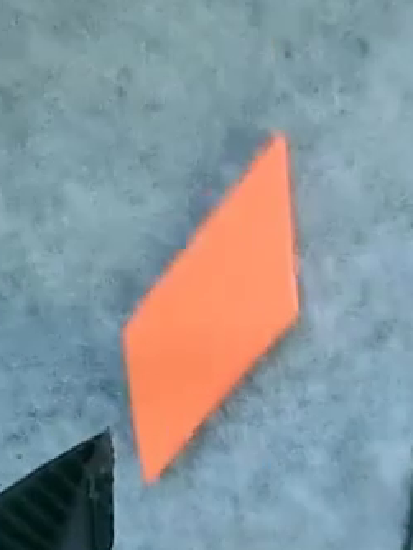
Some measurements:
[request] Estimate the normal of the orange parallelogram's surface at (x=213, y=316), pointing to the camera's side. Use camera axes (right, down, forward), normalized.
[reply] (-0.08, 0.14, -0.99)
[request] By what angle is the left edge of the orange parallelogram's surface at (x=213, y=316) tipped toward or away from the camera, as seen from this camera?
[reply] Away by 4 deg.
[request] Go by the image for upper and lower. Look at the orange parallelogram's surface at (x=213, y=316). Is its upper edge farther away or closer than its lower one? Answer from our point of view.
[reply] Closer.
